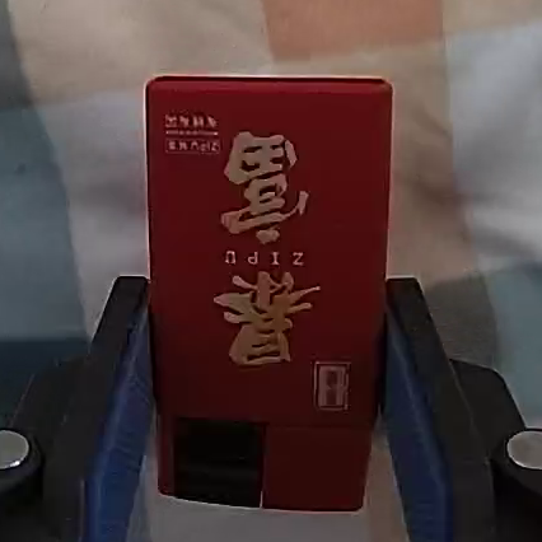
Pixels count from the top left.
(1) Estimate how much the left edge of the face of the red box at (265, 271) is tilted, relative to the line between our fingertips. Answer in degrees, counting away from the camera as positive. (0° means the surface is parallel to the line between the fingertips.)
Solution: 12
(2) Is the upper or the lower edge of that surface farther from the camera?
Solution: the lower edge
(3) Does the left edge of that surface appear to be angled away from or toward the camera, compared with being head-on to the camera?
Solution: away
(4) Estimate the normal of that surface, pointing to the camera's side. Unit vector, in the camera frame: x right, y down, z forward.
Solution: (-0.20, 0.35, -0.92)
